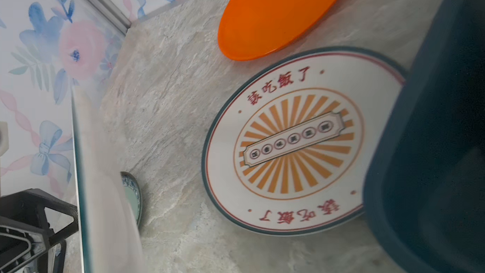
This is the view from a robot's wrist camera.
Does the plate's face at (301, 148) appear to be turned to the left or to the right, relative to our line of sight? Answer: left
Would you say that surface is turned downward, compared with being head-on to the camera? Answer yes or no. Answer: no
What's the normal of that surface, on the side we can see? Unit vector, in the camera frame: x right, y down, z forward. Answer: [-0.44, -0.45, -0.77]
